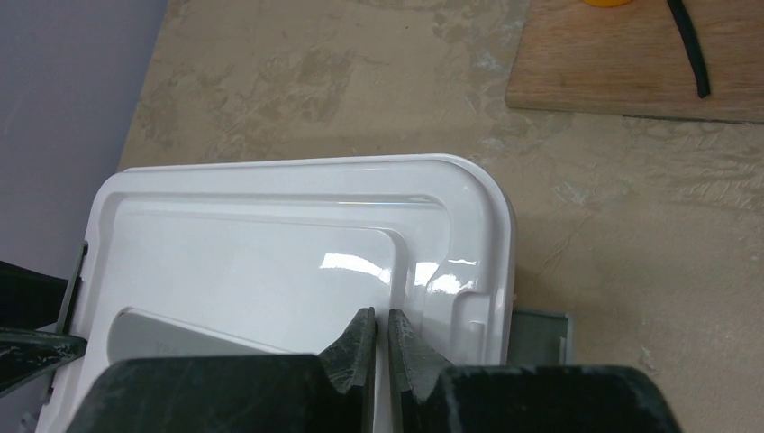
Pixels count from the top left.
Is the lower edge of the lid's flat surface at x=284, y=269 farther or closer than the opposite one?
Closer.
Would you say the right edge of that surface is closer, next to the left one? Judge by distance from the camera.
Yes.
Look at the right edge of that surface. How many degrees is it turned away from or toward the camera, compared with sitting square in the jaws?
Toward by 29°.
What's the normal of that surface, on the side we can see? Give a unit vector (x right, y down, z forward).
[-0.49, -0.23, -0.84]
